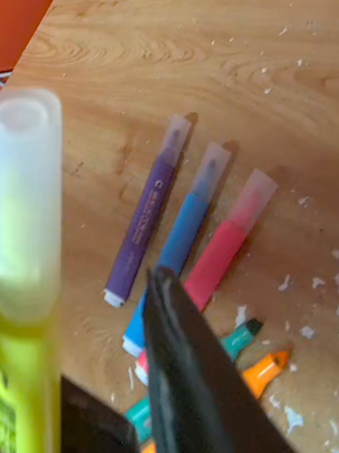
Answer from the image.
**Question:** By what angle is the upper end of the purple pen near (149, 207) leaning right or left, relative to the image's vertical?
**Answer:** 21 deg right.

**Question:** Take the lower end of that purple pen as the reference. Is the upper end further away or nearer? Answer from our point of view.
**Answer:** Further away.

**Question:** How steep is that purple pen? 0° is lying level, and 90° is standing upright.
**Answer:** 3 deg.

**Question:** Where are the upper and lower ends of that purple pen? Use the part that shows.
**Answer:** (184, 118) and (111, 305)

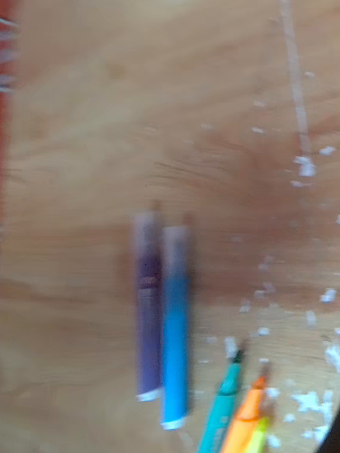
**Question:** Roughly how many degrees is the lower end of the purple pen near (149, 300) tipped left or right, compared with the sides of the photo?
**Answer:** 1 deg right.

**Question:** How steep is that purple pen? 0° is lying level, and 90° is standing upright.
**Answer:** 1 deg.

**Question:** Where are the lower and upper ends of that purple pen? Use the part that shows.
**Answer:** (150, 400) and (148, 211)

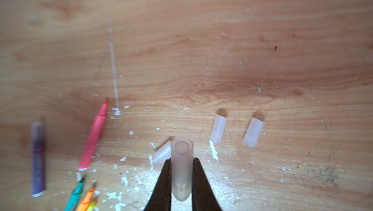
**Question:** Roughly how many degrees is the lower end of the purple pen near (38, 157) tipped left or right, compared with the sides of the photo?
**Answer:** 1 deg right.

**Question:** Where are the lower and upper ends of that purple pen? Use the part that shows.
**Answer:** (38, 196) and (38, 121)

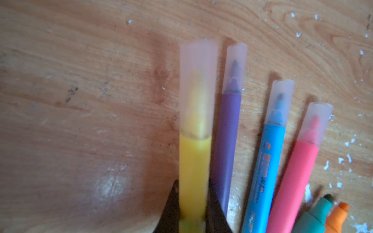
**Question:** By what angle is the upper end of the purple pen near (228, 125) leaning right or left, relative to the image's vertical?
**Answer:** 8 deg right.

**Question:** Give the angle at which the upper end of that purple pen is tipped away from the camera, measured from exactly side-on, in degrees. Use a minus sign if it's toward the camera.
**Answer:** 1

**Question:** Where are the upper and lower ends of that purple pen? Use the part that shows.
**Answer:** (239, 43) and (216, 212)

